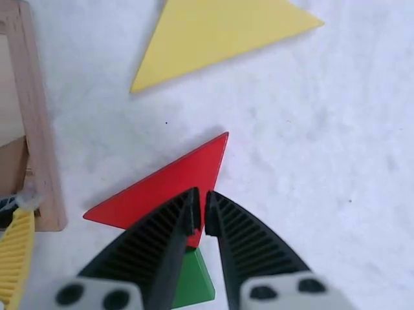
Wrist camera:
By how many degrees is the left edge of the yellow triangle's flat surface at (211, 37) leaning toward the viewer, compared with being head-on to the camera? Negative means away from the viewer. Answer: -2
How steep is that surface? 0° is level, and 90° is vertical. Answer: 1°
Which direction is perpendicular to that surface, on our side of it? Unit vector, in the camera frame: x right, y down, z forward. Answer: [-0.06, 0.30, -0.95]
